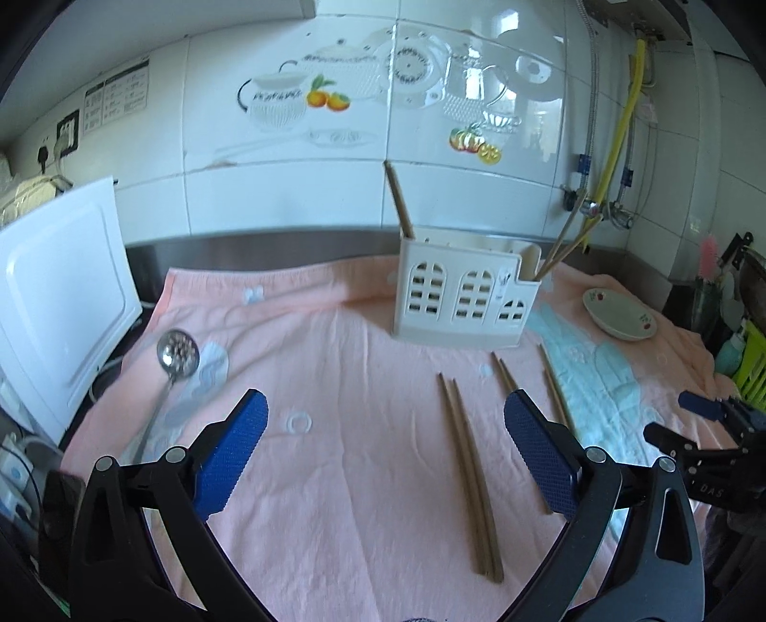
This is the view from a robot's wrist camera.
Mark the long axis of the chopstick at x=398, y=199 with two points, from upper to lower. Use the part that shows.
x=386, y=160 and x=410, y=239

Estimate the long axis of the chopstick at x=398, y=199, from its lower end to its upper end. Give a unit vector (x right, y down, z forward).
(-0.29, -0.68, -0.68)

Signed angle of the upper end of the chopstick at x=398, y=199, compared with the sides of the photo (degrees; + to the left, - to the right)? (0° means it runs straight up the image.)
17

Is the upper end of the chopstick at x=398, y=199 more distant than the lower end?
No.

